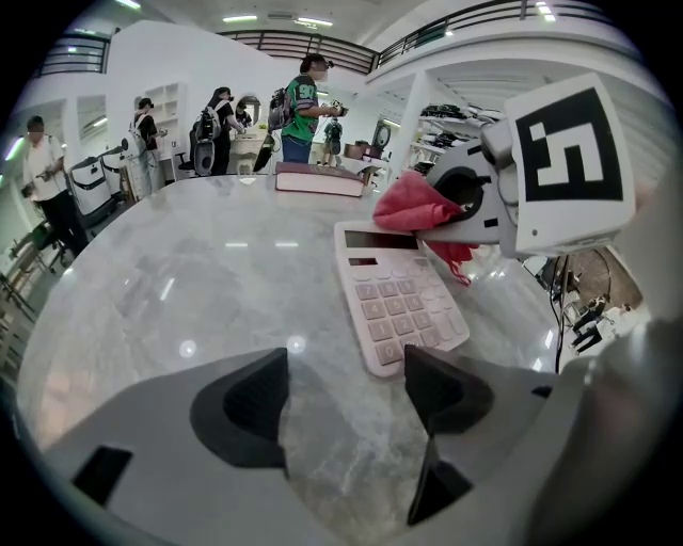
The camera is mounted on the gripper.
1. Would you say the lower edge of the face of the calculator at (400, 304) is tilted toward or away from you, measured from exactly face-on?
toward
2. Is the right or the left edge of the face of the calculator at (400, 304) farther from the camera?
right
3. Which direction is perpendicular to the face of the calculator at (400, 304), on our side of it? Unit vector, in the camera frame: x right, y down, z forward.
(0.21, -0.59, -0.78)
